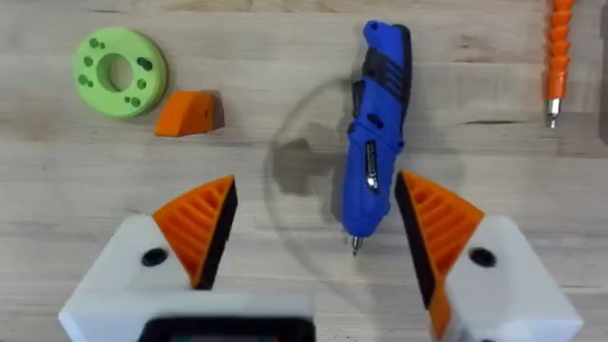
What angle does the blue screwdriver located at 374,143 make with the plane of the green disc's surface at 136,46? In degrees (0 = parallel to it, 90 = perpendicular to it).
3 degrees
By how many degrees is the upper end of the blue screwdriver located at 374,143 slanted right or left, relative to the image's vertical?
10 degrees right
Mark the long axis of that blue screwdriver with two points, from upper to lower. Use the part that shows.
395,22 and 355,256
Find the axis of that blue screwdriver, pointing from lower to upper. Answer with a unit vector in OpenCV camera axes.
x=0.15, y=-0.98, z=-0.12
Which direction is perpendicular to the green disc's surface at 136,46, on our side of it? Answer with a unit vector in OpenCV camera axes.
x=-0.07, y=0.17, z=-0.98
